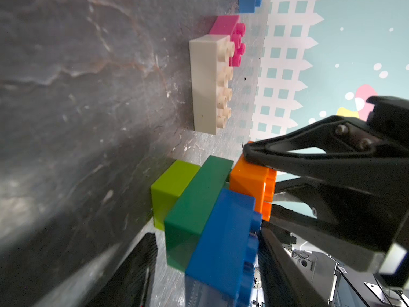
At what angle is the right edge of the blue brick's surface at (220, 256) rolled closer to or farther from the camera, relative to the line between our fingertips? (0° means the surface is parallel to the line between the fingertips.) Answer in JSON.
{"direction": "farther", "degrees": 7}
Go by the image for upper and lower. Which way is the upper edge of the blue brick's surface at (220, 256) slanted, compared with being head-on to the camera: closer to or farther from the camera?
farther
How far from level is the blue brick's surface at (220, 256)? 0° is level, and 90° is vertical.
85 degrees
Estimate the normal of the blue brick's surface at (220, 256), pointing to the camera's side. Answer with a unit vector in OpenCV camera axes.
[0.11, -0.83, -0.54]
